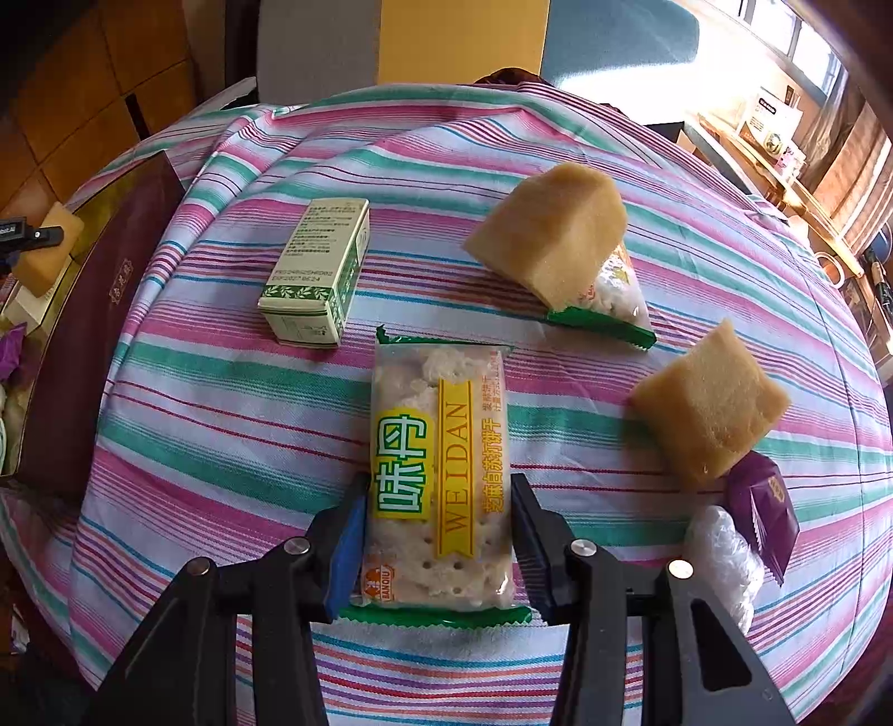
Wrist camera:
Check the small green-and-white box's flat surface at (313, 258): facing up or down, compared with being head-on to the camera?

Up.

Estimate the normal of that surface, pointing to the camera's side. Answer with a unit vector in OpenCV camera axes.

x=0.09, y=-0.48, z=-0.87

